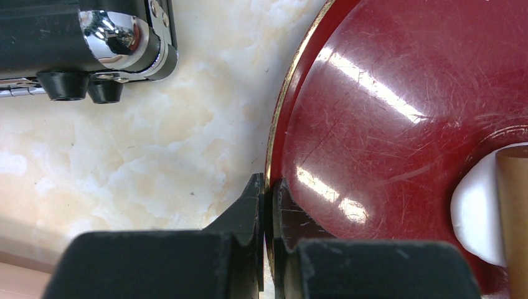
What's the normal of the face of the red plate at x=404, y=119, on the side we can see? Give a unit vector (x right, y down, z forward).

x=0.01, y=0.14, z=-0.99

